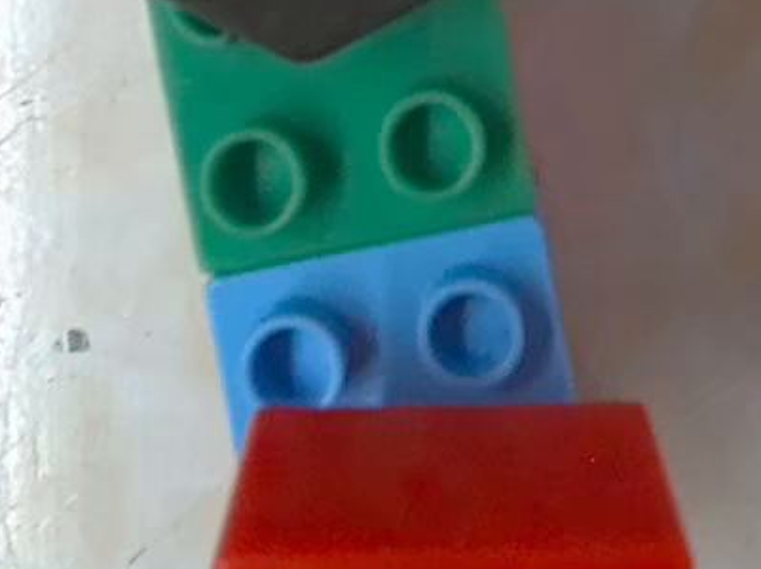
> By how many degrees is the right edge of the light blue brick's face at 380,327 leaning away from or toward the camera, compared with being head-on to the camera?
4° toward the camera
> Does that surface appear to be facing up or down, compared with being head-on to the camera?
down
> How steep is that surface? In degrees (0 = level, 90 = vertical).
1°
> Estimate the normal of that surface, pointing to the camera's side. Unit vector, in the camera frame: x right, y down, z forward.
[-0.08, 0.21, -0.98]
